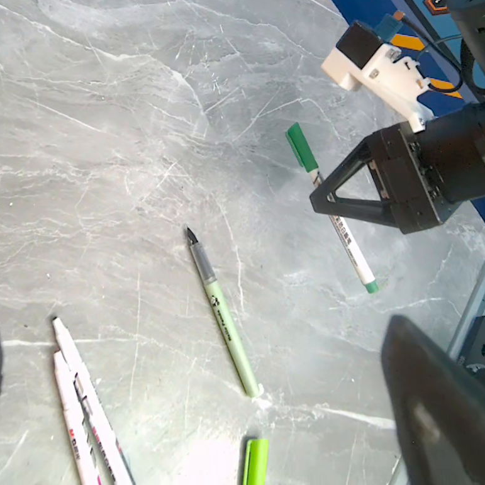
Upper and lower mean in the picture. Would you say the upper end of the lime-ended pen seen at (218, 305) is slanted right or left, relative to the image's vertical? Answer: Left
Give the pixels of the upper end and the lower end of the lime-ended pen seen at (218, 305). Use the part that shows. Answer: (187, 226) and (254, 397)
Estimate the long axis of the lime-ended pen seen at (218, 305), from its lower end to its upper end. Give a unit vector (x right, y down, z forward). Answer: (-0.41, -0.91, -0.05)
